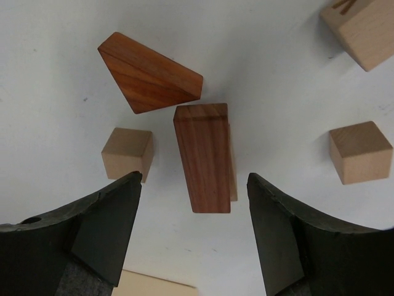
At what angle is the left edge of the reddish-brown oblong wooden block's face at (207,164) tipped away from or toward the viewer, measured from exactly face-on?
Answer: Away from the viewer by 3°.
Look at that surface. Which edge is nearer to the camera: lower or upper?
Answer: The upper edge.
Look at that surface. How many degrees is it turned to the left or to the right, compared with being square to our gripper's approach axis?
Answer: To the left by 3°.
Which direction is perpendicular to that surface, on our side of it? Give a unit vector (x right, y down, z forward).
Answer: [-0.07, 0.66, -0.75]
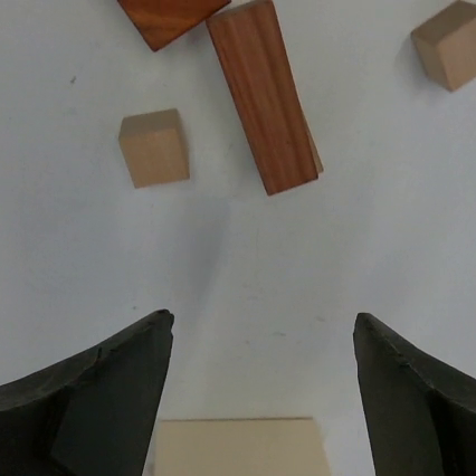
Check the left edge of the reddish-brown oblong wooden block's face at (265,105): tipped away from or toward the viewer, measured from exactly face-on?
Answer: Toward the viewer.
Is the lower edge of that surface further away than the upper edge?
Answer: Yes.
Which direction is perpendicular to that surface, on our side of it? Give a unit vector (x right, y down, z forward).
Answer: [0.12, 0.54, -0.83]
